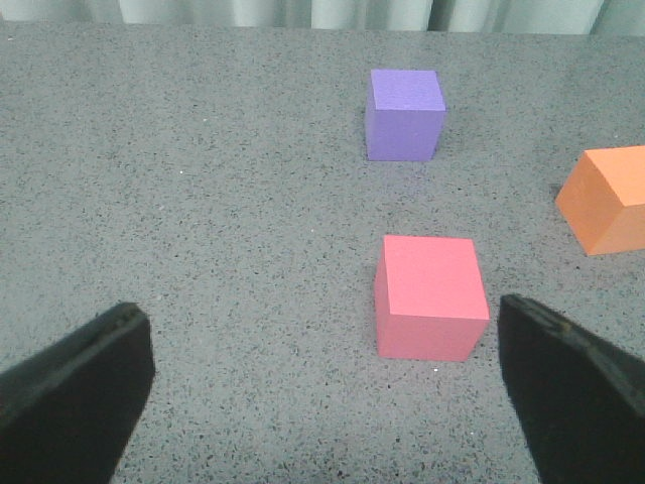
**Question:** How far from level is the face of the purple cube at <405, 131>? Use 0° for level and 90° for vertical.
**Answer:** 90°

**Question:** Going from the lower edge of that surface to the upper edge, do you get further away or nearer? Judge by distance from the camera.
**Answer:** Nearer

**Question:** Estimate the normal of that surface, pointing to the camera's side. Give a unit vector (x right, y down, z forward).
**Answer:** [0.02, 0.79, -0.61]

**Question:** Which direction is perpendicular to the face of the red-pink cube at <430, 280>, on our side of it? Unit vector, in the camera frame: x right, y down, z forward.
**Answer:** [0.03, -0.60, -0.80]

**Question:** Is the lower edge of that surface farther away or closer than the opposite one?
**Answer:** Closer

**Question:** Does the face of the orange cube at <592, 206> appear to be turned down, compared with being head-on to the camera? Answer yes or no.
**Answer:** Yes

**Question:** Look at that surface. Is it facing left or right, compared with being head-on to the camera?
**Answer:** Left

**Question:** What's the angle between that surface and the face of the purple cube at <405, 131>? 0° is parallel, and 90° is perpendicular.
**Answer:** 81°

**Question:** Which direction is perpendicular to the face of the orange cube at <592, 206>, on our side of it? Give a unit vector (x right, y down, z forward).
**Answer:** [-0.98, 0.12, -0.12]

